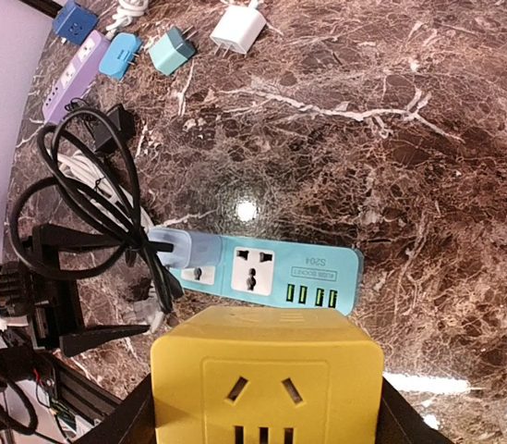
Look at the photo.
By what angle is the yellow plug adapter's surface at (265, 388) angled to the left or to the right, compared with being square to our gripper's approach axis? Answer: 2 deg left
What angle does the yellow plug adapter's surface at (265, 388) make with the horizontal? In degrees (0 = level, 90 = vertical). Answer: 21 deg
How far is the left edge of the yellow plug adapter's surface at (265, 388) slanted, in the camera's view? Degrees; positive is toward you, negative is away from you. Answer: -3
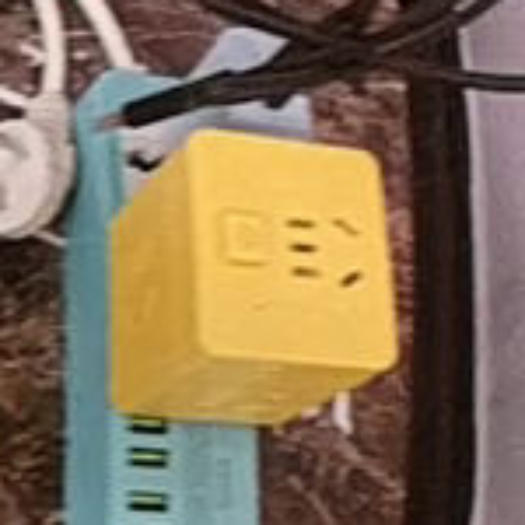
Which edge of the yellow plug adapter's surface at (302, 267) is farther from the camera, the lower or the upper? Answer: upper
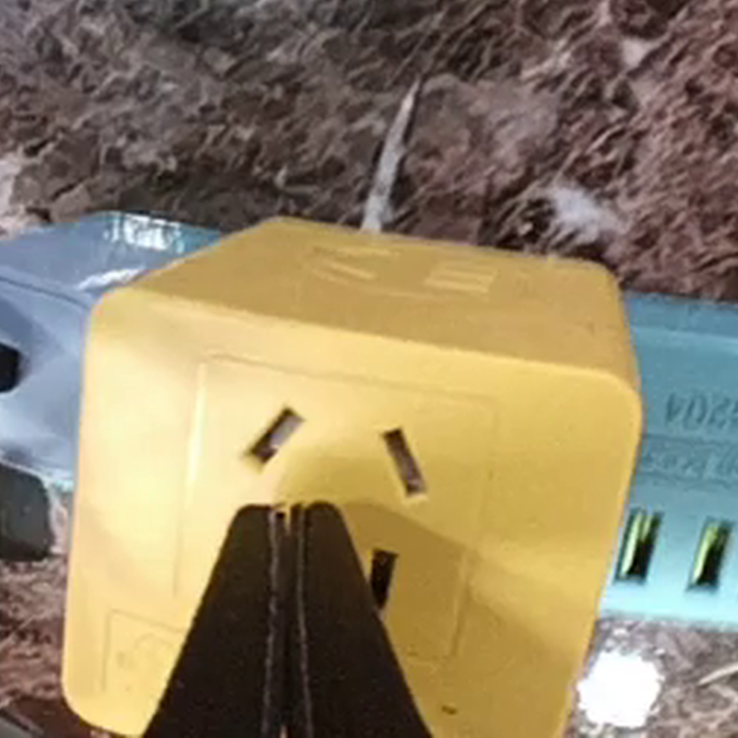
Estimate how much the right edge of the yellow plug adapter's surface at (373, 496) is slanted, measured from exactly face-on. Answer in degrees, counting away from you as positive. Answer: -9
